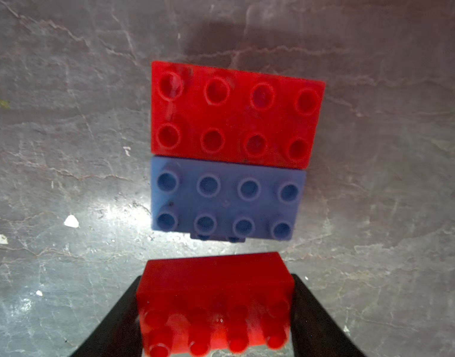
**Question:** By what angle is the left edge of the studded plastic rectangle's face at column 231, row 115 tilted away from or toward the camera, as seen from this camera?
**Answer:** Toward by 5 degrees

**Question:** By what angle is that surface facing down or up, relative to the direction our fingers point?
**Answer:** Up by 8 degrees

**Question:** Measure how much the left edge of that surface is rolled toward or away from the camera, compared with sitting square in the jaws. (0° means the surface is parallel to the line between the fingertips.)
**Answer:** Toward by 1 degree

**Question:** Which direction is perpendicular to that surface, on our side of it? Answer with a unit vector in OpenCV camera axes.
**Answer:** (0.06, 0.33, -0.94)

